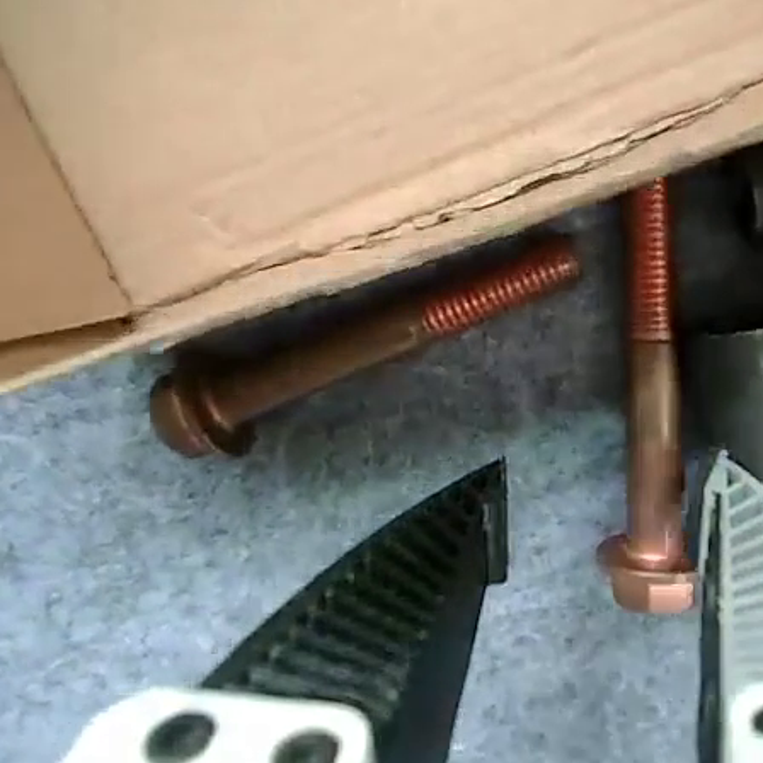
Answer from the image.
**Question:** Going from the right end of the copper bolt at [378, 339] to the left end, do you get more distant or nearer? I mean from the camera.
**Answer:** More distant

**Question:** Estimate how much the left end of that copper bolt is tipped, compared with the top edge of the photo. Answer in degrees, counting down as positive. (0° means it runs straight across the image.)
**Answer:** 22

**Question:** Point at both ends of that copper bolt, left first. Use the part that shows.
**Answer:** [155, 428] and [578, 259]

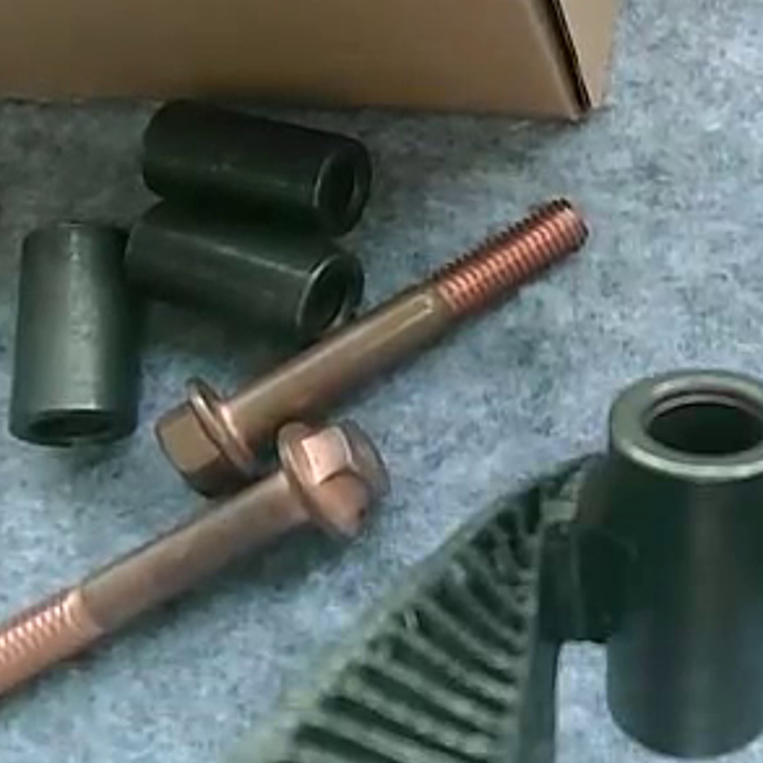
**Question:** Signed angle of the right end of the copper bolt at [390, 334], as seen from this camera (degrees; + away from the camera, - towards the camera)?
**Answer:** 3

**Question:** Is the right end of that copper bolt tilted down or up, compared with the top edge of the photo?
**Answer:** Up

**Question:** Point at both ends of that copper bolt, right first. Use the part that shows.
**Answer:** [581, 217] and [175, 466]

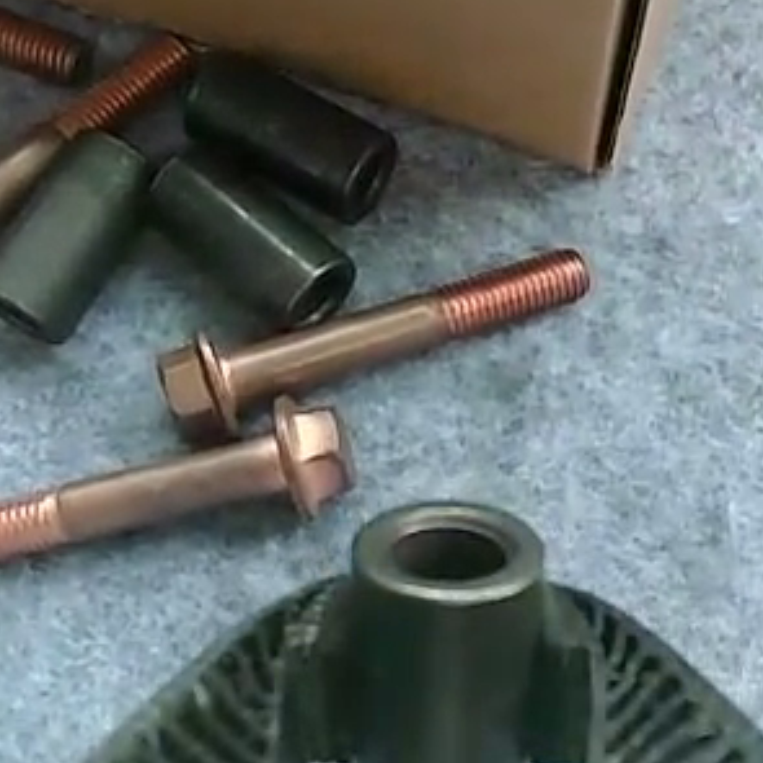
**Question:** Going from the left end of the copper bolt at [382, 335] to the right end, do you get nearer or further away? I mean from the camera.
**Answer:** Further away

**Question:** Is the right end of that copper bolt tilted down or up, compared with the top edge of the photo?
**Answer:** Up

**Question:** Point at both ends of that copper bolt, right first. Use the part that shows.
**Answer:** [588, 269] and [166, 404]

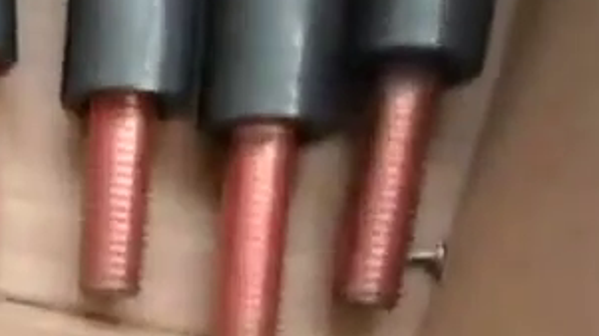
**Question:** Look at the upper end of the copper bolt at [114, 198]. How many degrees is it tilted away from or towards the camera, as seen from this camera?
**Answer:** Away by 5°

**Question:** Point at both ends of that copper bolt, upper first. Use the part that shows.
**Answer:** [119, 91] and [109, 300]

